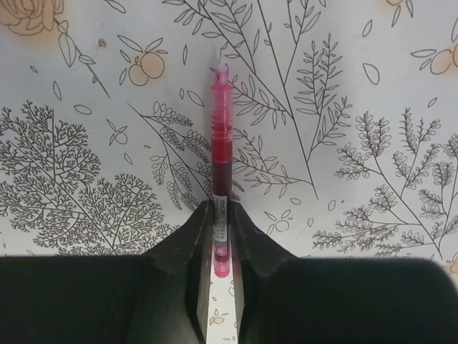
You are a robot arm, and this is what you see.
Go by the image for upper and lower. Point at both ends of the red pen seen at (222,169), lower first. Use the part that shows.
(222,276) and (222,61)
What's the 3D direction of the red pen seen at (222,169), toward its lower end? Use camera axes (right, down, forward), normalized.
(-0.01, 0.91, 0.41)
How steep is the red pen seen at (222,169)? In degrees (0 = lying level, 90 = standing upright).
5 deg
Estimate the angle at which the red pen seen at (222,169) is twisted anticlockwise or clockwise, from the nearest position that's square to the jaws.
0 deg
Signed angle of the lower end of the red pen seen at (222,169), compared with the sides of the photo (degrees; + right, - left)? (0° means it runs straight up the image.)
0
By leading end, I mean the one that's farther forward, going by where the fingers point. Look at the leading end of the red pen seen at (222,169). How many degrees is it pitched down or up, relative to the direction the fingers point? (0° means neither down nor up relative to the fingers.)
64 deg up
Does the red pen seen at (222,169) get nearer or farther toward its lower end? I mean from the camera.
farther
